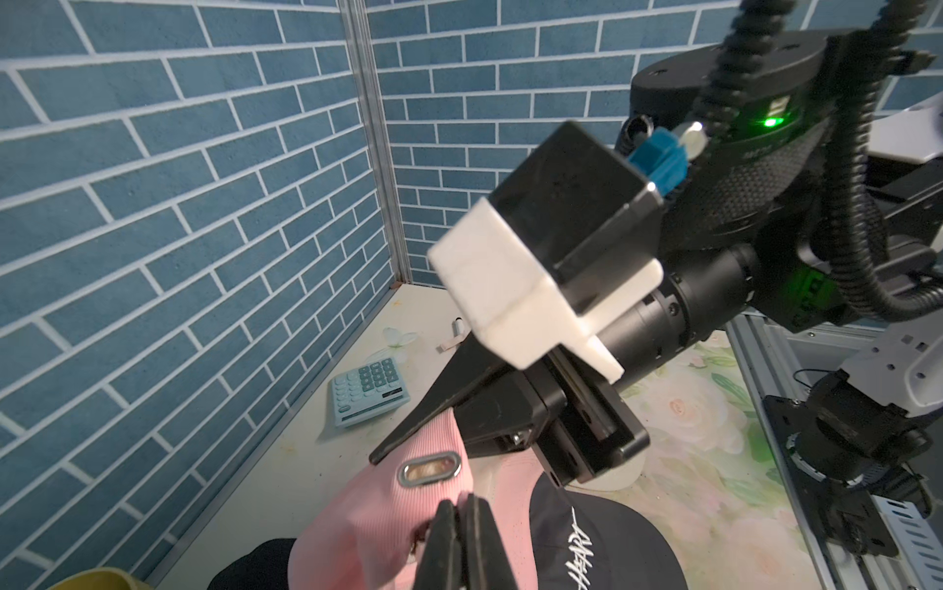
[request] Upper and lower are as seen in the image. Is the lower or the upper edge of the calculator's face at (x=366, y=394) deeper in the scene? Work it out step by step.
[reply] Normal (right, down, forward): (-0.05, -0.88, -0.47)
Result: the upper edge
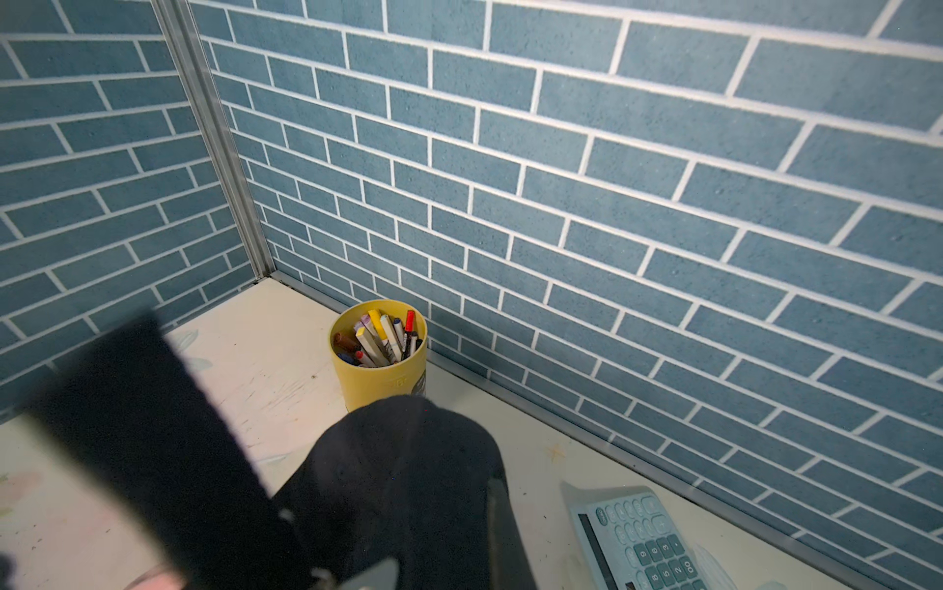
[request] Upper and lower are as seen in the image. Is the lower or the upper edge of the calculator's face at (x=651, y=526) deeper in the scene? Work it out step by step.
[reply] Normal (right, down, forward): (0.22, -0.78, -0.58)
Result: the upper edge
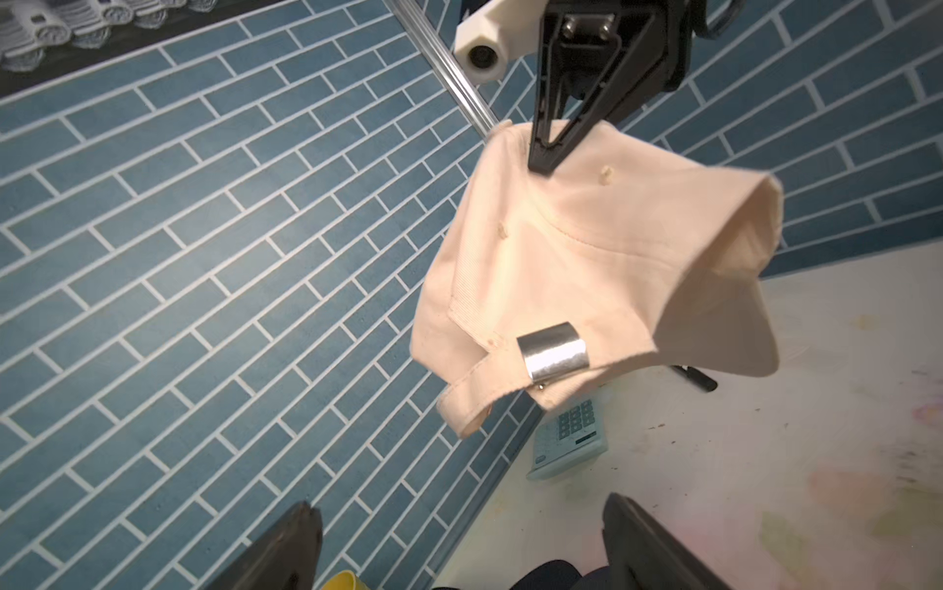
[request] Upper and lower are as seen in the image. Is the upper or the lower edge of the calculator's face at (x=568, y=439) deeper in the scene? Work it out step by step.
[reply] Normal (right, down, forward): (-0.62, -0.79, -0.01)
Result: the upper edge
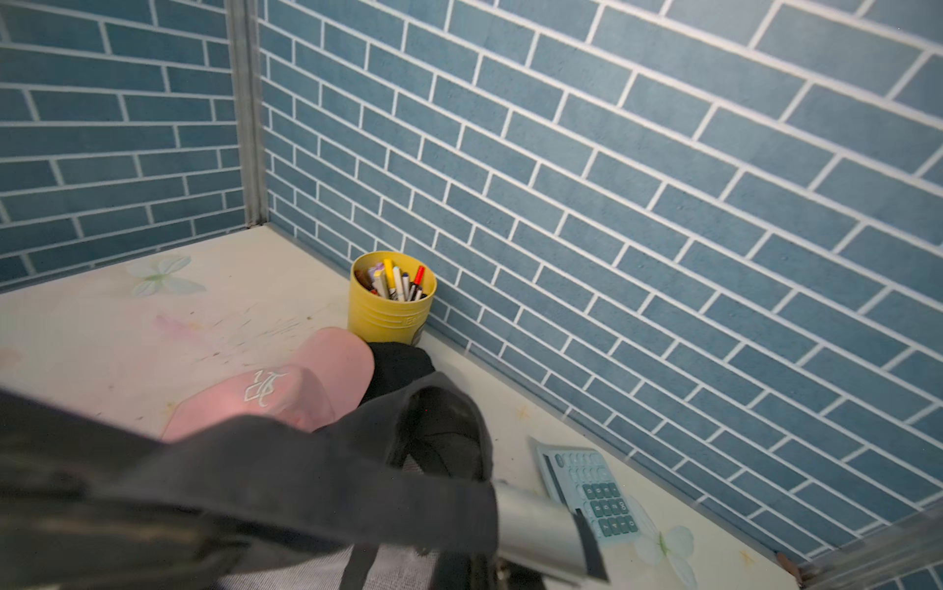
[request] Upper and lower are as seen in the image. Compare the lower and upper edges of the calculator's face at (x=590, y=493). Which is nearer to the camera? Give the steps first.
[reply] Normal (right, down, forward): (0.41, -0.75, -0.53)
Result: the lower edge
